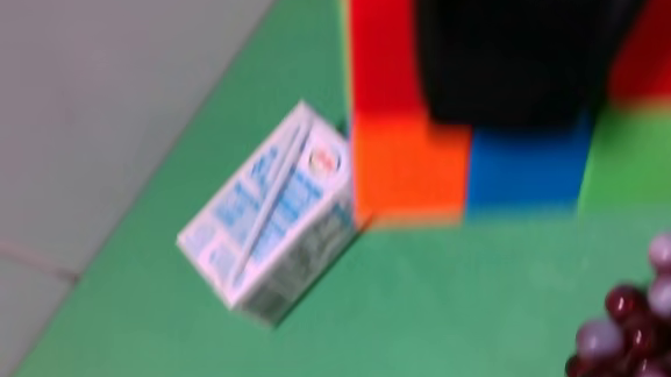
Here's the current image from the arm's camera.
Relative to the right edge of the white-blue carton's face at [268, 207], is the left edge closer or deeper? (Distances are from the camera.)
deeper
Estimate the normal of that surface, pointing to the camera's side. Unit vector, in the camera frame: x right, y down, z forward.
(-0.44, -0.43, -0.79)
